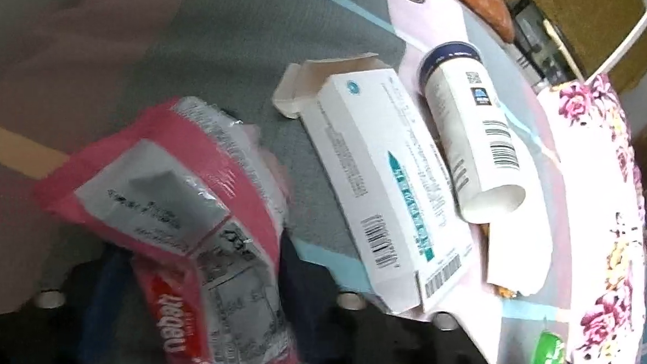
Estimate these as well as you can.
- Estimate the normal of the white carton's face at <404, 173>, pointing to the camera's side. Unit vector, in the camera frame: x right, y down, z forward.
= (0.54, -0.31, -0.79)
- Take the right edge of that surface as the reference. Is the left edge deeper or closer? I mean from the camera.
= Closer
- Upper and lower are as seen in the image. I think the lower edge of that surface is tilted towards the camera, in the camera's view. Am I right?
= Yes
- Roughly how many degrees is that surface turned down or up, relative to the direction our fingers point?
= Up by 38°
